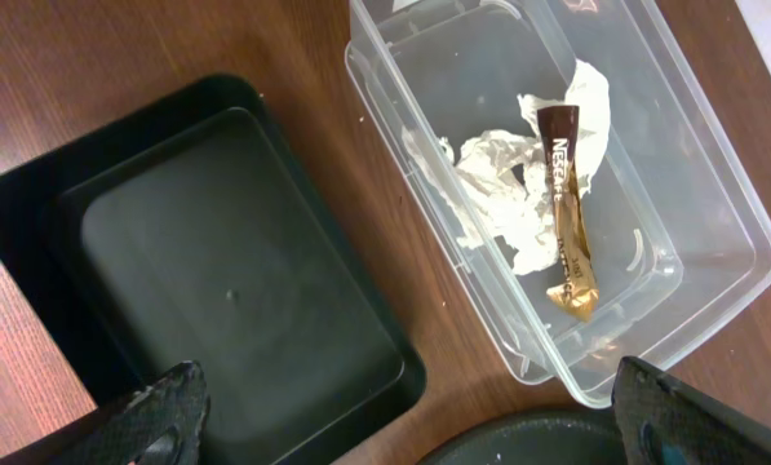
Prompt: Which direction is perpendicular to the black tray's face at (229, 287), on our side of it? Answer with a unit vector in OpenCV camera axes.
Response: [0.11, -0.06, -0.99]

